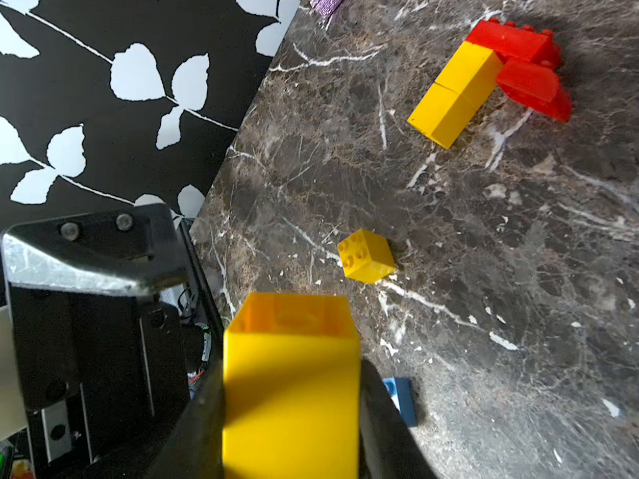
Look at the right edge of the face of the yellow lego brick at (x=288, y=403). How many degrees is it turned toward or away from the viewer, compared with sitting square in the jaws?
4 deg toward the viewer

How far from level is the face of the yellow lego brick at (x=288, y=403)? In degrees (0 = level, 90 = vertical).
52 deg

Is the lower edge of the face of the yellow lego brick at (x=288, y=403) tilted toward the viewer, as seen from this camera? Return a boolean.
False

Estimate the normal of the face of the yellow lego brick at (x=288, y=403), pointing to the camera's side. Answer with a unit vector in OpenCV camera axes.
x=0.03, y=0.16, z=-0.99

